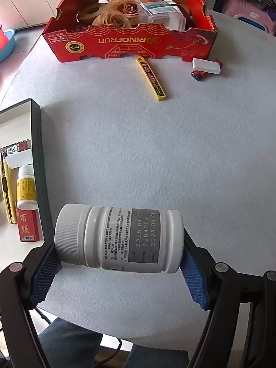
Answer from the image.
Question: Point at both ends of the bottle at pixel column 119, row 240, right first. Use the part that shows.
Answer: column 183, row 244 and column 54, row 231

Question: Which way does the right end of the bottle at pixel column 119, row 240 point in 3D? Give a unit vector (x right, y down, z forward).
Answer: [1.00, 0.08, 0.02]

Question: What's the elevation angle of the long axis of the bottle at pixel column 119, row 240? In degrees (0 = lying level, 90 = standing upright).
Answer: 3 degrees

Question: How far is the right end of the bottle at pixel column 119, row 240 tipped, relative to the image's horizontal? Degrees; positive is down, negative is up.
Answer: 6

